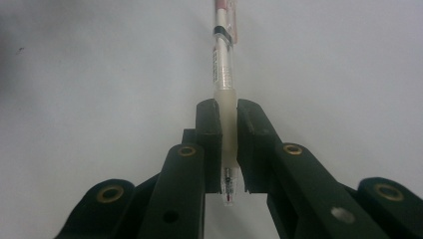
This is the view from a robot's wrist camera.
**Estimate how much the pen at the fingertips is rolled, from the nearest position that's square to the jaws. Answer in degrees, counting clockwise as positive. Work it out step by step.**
Ends: upper (222, 0); lower (230, 205)
Axis, lower to upper (right, down, forward): [-0.02, -0.96, 0.29]
Fingers: [-0.01, -0.31, 0.95]
Result: -1

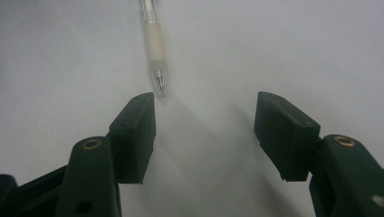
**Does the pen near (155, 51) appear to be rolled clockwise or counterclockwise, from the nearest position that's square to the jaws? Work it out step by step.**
Ends: upper (147, 0); lower (162, 96)
Axis, lower to upper (right, down, forward): [-0.20, -0.90, 0.39]
Fingers: [-0.01, -0.31, 0.95]
Result: counterclockwise

